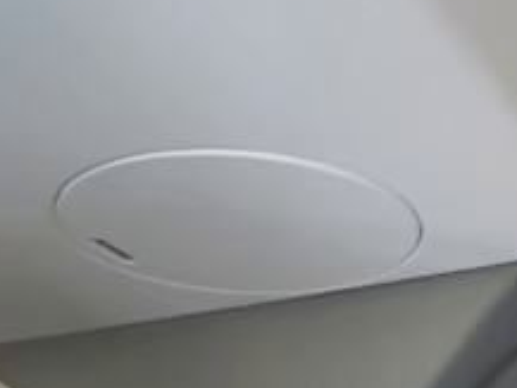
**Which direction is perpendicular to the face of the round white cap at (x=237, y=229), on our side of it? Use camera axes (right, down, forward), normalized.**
(-0.16, 0.88, -0.44)

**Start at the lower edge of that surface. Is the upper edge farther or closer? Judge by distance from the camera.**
closer

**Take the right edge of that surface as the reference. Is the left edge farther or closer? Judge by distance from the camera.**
farther

